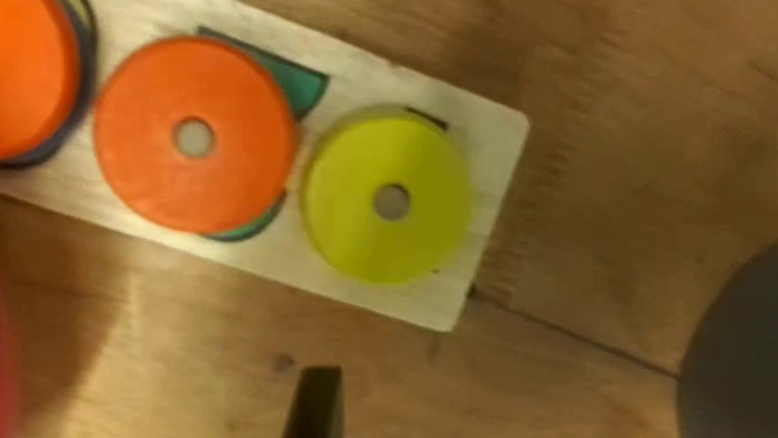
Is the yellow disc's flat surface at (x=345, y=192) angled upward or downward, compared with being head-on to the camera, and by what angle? Downward by 10°
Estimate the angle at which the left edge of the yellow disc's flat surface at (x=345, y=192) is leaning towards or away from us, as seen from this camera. Towards us by 5°
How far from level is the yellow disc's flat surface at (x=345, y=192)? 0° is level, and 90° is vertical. 1°
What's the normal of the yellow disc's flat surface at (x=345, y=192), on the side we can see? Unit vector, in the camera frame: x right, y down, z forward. x=0.13, y=0.21, z=-0.97
